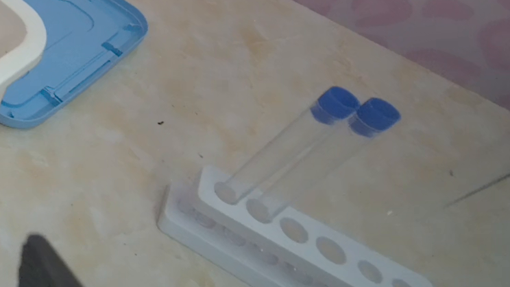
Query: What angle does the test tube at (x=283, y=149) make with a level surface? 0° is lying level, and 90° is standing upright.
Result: 87 degrees.
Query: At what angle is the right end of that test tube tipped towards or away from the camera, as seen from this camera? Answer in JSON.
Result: {"direction": "towards", "degrees": 41}
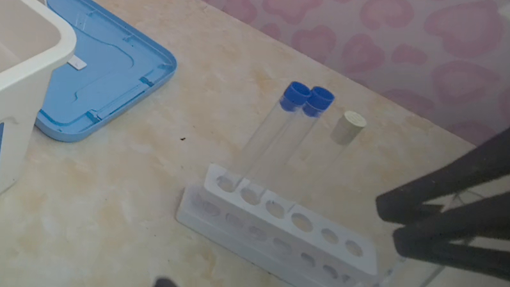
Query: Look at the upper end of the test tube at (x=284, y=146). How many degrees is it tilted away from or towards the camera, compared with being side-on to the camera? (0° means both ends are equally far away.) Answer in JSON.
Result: {"direction": "towards", "degrees": 35}
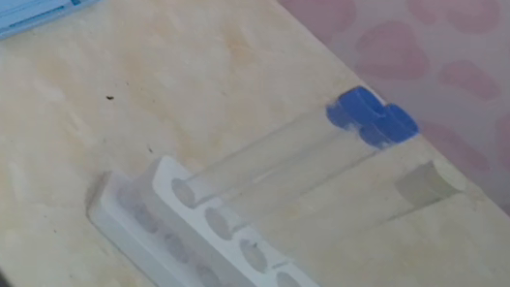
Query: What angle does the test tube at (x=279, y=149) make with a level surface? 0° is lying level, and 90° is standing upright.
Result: 86 degrees.
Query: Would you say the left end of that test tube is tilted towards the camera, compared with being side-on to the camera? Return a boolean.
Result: False
